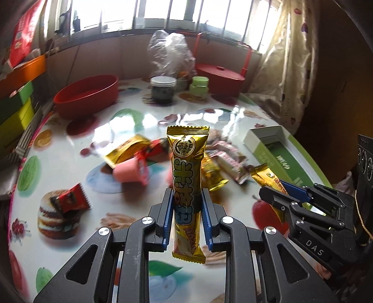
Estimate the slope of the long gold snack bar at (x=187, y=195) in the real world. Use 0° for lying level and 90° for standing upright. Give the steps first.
Ends: upper (x=187, y=125); lower (x=186, y=264)
Axis, lower to upper (right, down, forward): (0.00, -1.00, -0.03)
Up: (0.14, -0.69, -0.71)
Result: 45 deg
